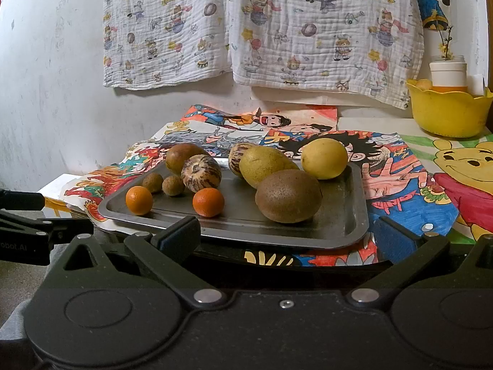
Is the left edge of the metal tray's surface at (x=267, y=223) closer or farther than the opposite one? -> farther
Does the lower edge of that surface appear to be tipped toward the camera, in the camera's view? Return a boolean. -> true
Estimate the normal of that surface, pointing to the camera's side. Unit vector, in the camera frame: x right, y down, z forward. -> [-0.12, -0.89, -0.43]
